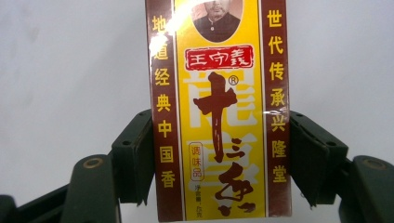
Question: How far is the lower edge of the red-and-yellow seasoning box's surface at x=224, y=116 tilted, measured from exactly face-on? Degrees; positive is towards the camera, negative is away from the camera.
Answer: -4

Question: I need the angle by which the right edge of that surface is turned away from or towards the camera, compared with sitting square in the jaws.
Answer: 1 degree towards

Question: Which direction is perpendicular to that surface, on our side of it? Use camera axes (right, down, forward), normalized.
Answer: (-0.01, 0.04, -1.00)

